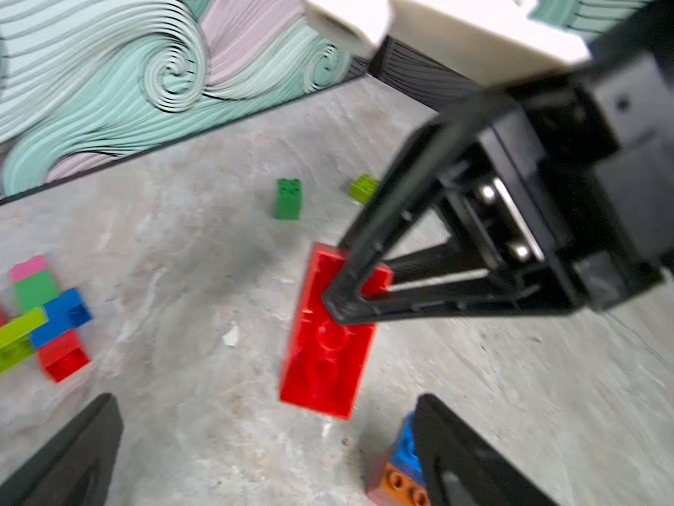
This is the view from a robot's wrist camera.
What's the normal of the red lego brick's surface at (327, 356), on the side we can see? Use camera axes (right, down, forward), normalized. [0.22, 0.15, -0.96]
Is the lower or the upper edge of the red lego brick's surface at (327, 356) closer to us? the upper edge
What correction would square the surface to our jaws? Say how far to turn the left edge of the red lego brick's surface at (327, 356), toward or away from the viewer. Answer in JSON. {"turn": "away", "degrees": 1}
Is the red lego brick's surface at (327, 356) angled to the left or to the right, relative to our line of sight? right
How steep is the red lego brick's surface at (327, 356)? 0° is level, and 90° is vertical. 47°
